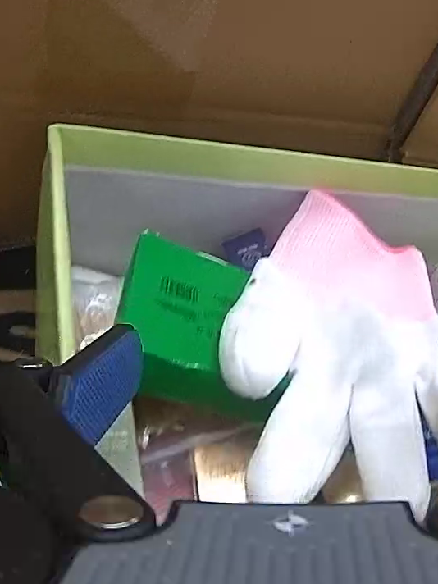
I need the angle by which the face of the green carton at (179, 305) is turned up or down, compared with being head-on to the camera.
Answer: 44 degrees up
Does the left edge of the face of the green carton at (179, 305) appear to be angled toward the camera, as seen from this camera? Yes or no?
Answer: yes
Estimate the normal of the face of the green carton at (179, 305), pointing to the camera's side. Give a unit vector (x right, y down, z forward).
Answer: [0.39, -0.67, -0.63]
